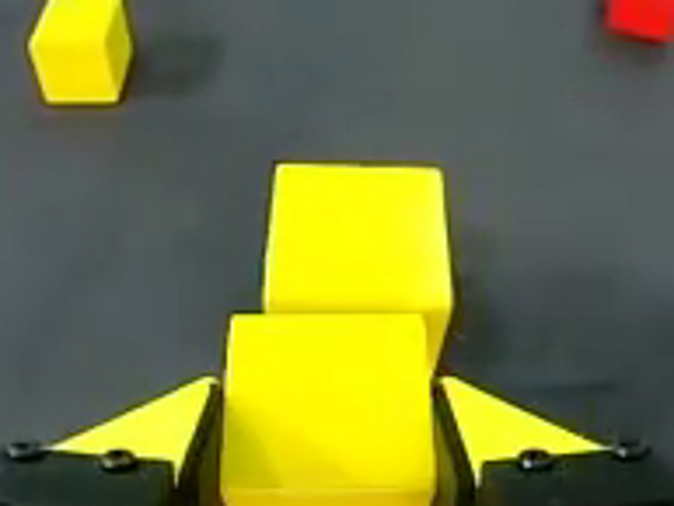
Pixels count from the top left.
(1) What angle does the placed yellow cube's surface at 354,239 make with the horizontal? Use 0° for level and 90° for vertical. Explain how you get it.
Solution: Normal (right, down, forward): [0.00, -0.56, -0.83]
Up: [0.01, -0.57, -0.82]
Result: 1 deg
